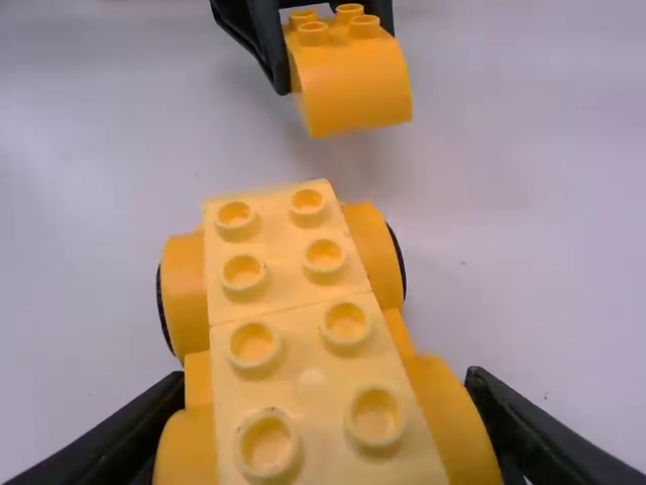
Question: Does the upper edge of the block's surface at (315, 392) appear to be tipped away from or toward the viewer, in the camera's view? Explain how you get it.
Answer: Normal (right, down, forward): (-0.07, -0.65, -0.76)
Result: away

